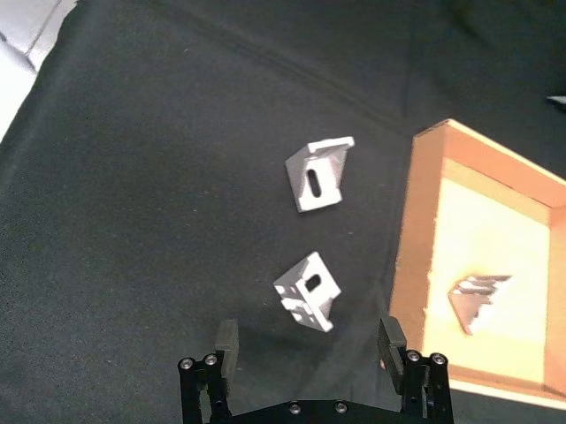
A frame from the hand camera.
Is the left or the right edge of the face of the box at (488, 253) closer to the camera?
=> the left edge
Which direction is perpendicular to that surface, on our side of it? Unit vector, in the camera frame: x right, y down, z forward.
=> (0.41, -0.15, -0.90)
